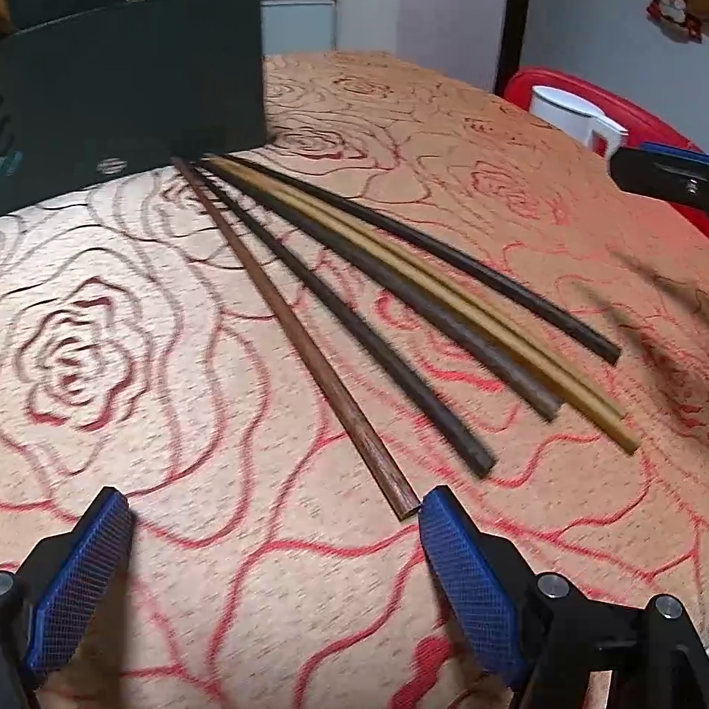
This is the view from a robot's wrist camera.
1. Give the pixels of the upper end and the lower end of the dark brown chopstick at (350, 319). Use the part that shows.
(200, 177) and (490, 472)
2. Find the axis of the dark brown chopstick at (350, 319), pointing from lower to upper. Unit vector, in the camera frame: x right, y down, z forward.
x=-0.59, y=-0.64, z=0.49
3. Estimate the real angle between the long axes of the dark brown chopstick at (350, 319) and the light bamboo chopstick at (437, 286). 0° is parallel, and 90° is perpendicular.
9°
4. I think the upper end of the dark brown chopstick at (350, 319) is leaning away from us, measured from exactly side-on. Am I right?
yes
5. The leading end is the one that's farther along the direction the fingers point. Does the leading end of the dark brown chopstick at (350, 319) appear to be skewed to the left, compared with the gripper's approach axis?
yes
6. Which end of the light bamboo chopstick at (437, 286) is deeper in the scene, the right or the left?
the left end
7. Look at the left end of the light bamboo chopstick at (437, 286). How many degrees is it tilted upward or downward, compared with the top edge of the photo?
35° upward
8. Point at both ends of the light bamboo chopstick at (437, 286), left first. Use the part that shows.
(212, 156) and (637, 448)
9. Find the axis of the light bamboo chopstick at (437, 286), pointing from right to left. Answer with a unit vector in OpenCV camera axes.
x=-0.70, y=-0.58, z=0.41
